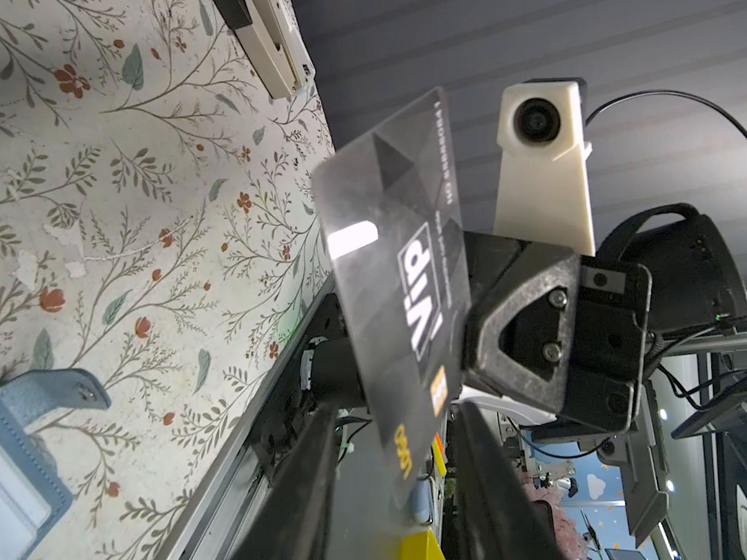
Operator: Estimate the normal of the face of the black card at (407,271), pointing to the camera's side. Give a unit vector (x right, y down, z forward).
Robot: x=0.82, y=0.17, z=-0.54
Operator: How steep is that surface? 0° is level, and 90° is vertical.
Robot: 23 degrees
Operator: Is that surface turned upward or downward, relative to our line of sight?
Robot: Down
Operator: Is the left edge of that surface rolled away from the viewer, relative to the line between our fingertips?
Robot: Nope
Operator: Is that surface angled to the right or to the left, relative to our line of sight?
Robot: Right
